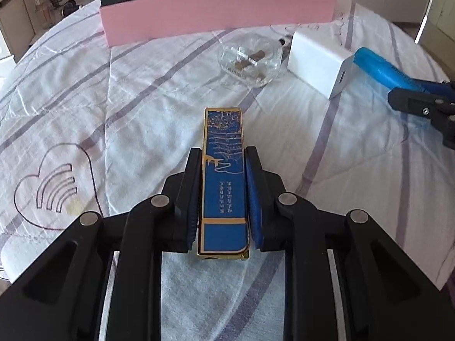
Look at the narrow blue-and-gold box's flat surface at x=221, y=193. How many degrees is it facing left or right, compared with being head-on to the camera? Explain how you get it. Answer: Normal (right, down, forward): x=0.04, y=-0.56, z=-0.83
Result: 1 degree right
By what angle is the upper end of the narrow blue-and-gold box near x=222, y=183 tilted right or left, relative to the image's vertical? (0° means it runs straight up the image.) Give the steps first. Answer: Ends: upper x=225, y=107; lower x=219, y=258
Result: 2 degrees right
